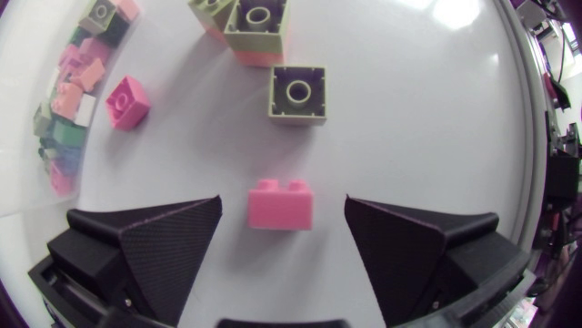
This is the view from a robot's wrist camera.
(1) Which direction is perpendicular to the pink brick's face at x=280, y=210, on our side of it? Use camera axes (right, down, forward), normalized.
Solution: (-0.03, -0.01, -1.00)
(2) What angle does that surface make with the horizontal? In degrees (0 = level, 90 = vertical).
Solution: 1 deg
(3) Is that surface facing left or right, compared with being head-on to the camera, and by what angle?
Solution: left by 4 deg
